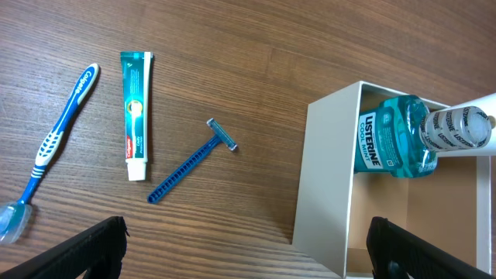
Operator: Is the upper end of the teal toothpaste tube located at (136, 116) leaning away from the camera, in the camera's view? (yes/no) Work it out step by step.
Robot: Ends: upper (136, 50); lower (136, 180)
Axis, lower to upper (right, down, forward): [-0.09, -0.98, 0.19]
Result: yes
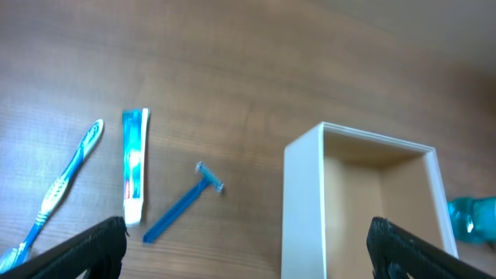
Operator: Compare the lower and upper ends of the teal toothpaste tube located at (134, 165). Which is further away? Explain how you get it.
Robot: Ends: lower (131, 224); upper (137, 107)
Axis, upper to lower (right, down, forward): [0.13, 0.91, -0.40]
Result: upper
